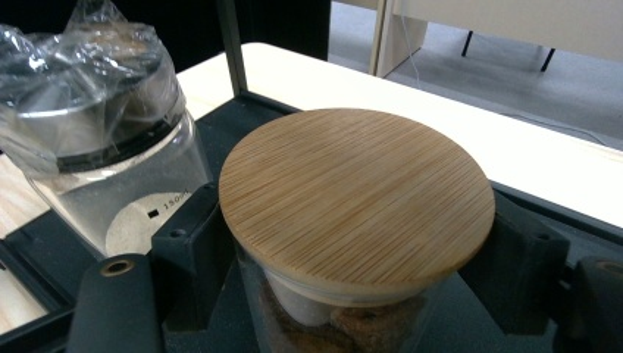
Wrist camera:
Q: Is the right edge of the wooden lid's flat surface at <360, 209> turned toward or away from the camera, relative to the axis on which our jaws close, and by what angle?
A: 4° away
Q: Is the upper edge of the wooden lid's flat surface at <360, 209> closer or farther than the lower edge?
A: Farther
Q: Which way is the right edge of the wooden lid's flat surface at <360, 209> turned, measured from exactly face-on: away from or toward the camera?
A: Away
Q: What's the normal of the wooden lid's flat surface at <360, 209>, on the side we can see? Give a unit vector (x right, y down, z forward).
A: x=0.08, y=-0.70, z=-0.71
